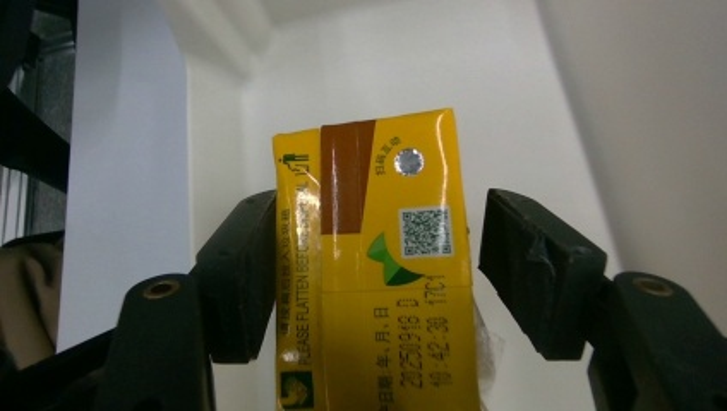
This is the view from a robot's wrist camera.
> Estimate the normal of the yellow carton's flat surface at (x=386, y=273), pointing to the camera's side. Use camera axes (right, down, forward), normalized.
[-0.16, -0.20, -0.97]
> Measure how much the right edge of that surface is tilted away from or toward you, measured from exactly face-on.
Toward by 6 degrees
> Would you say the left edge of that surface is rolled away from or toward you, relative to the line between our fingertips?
Away
